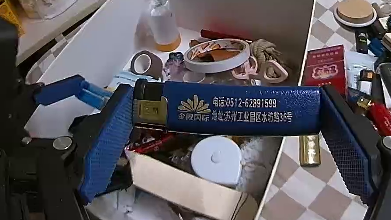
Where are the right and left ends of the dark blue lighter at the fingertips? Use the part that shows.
[320, 113] and [132, 101]

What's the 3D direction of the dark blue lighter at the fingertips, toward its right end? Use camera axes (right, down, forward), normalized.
[0.99, 0.09, -0.12]

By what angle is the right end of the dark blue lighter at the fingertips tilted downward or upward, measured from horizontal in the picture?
Down by 4°.

